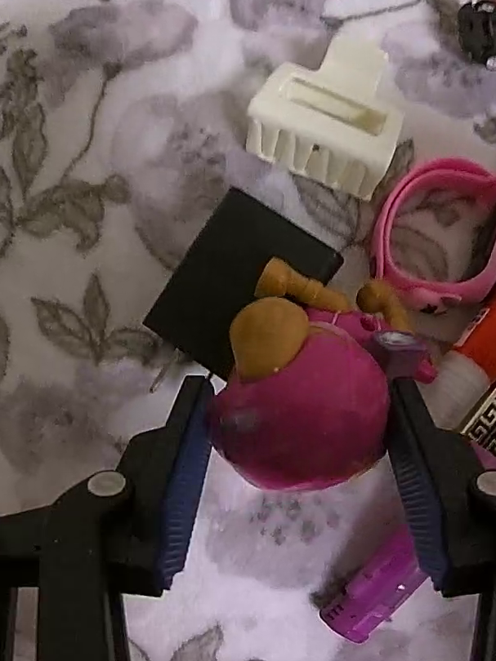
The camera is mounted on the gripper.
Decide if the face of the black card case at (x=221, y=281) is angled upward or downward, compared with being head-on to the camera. Upward
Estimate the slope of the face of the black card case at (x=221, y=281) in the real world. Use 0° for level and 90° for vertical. 4°
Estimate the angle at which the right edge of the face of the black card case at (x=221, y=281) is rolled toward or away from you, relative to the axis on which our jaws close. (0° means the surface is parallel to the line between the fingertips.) 2° away from me
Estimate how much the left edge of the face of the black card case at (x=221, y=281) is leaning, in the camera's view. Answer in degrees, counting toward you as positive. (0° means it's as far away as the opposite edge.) -5
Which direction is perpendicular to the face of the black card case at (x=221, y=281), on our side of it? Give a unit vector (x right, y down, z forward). [-0.03, -0.12, -0.99]
